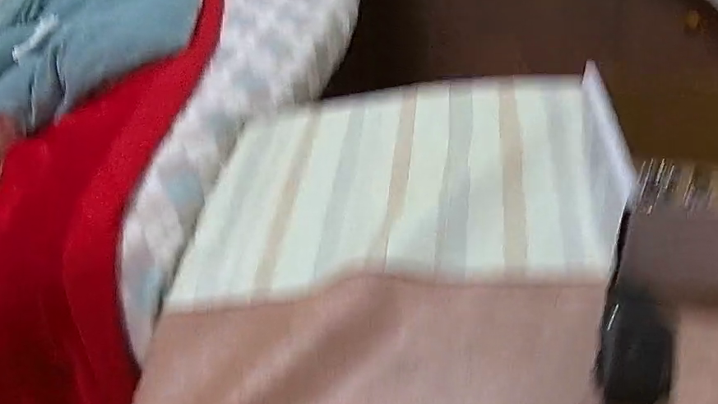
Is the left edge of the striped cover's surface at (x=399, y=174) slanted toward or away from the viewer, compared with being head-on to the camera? away from the viewer
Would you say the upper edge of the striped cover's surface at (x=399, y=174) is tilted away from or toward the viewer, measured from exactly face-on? away from the viewer
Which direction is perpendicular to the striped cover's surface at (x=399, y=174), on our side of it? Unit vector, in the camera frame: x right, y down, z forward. x=-0.28, y=-0.72, z=-0.64
